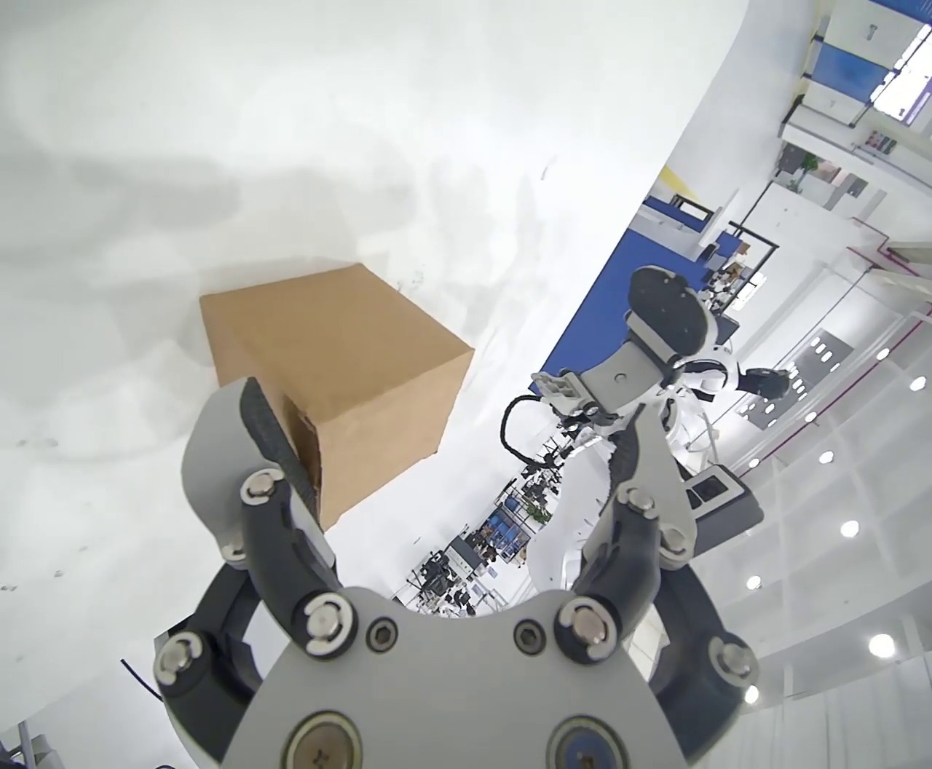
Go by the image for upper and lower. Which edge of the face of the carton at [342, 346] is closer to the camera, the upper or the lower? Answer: Lower.
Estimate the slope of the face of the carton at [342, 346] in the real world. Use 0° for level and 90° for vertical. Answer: 90 degrees.
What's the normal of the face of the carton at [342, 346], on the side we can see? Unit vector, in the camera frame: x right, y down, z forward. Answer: (0.26, -0.70, -0.66)
